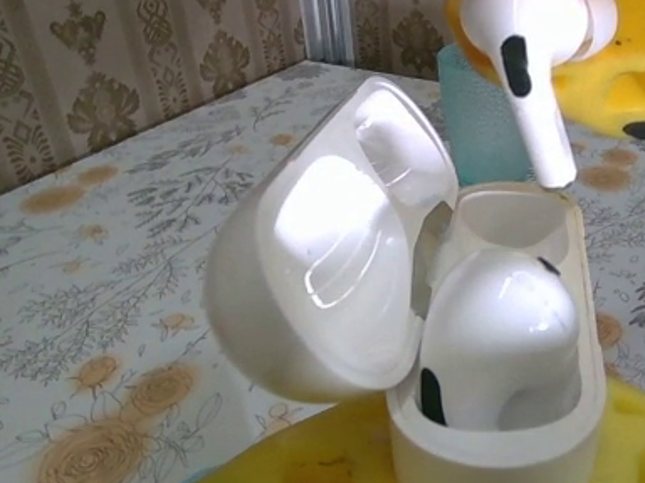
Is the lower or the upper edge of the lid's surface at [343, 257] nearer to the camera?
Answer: the lower edge
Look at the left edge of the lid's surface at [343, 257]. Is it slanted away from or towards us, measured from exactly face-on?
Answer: towards us
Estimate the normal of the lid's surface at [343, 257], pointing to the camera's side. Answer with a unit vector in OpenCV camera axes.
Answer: (0.69, -0.52, -0.51)
